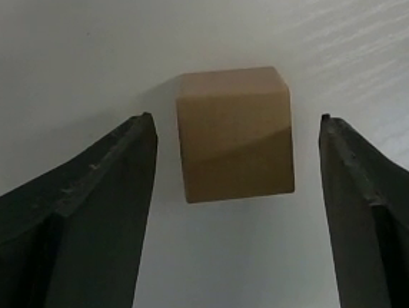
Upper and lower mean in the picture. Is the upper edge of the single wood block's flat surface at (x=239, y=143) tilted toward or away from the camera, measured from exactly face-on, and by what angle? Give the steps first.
Normal (right, down, forward): x=0.00, y=0.32, z=-0.95
Result: 18° toward

